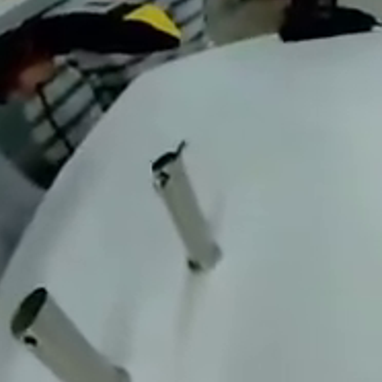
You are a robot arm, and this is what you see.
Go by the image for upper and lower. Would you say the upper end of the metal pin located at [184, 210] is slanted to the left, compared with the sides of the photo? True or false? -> true
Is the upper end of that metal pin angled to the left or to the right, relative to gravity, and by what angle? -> to the left by 2°
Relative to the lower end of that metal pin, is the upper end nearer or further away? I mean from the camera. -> nearer
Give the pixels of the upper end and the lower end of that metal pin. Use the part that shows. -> [162, 154] and [210, 267]
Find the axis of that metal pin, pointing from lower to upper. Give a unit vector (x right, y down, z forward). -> x=-0.36, y=-0.78, z=-0.52
